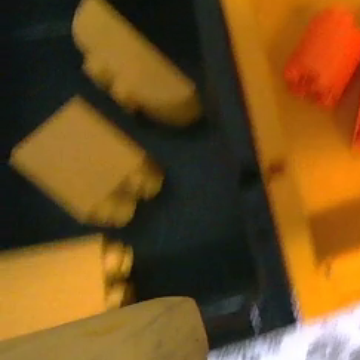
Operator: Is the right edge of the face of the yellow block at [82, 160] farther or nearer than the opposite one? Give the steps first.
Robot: Normal (right, down, forward): [-0.16, -0.17, -0.97]
Result: Nearer.
